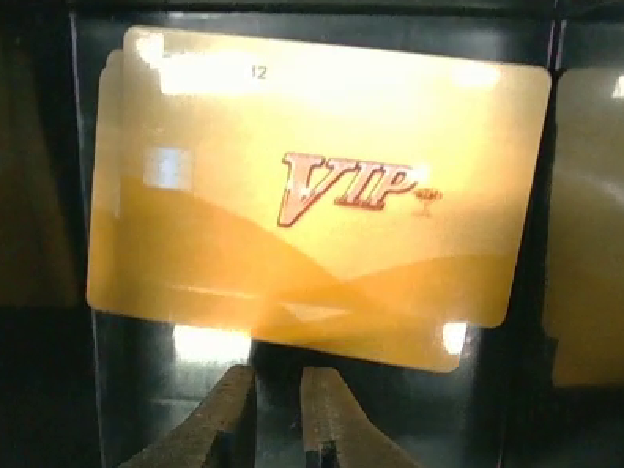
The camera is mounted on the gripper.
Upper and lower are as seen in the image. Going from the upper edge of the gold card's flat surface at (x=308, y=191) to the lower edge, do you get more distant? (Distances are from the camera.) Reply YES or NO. YES
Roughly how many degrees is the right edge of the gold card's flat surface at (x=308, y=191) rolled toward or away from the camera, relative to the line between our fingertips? 7° toward.
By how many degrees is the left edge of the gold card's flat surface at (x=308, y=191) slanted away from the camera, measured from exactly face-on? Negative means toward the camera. 6
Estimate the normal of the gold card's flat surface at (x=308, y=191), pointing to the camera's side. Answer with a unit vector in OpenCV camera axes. (-0.10, 0.21, -0.97)
